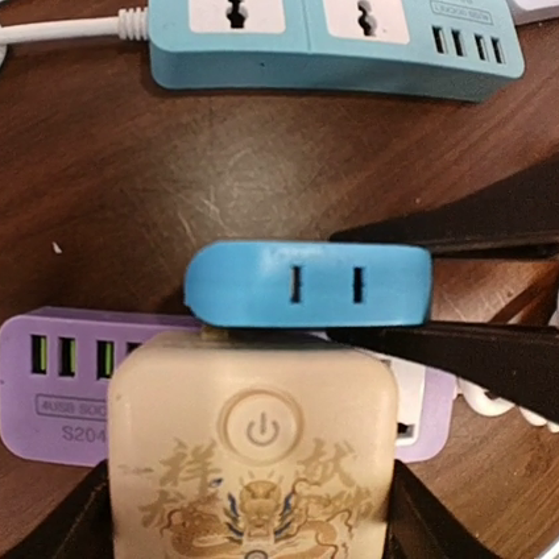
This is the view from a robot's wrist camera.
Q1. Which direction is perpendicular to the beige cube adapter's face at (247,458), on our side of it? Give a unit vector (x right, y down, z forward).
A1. [0.18, -0.03, -0.98]

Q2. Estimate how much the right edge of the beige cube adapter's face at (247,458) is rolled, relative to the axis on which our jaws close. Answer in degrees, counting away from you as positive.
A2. 6

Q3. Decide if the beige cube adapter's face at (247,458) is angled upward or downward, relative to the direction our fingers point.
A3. Upward

